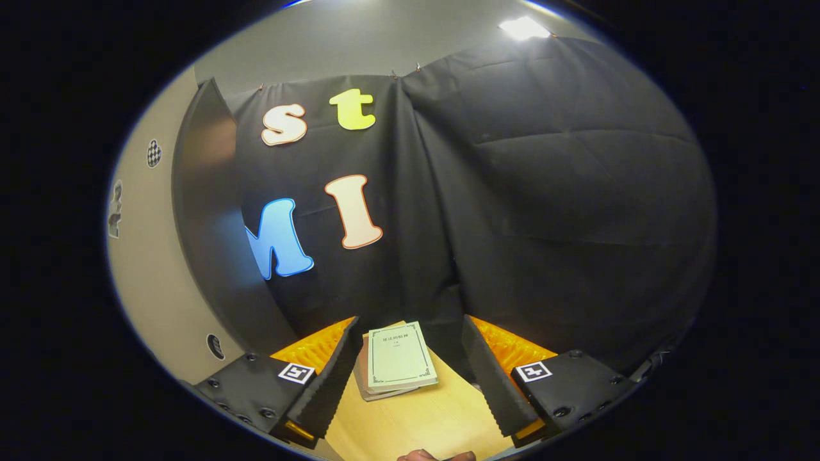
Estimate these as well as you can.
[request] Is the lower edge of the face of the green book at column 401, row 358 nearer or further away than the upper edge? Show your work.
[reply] Normal (right, down, forward): [-0.24, -0.93, -0.27]
Result: nearer
